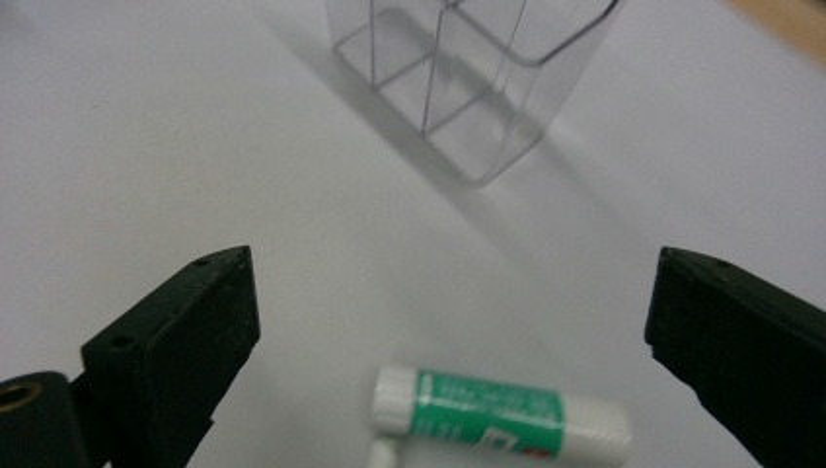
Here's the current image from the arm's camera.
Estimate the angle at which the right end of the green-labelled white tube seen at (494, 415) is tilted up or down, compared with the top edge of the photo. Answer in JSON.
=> {"direction": "down", "degrees": 9}
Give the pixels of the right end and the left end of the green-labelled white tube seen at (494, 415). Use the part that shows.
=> (630, 435) and (374, 397)
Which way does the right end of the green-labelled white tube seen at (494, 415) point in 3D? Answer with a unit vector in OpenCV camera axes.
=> [0.99, 0.16, 0.01]
